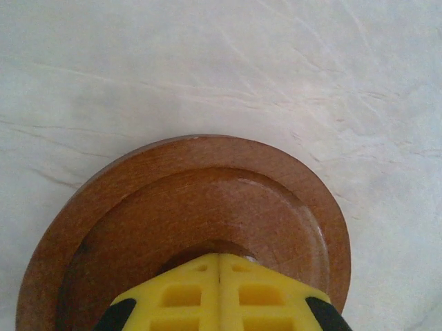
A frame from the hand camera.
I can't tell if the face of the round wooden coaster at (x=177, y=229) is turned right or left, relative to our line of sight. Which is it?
right
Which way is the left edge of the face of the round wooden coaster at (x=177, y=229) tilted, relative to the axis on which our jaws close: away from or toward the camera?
toward the camera
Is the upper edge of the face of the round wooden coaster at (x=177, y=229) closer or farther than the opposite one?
closer
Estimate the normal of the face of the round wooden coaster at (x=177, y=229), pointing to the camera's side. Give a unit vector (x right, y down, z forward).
(0.28, 0.21, -0.94)
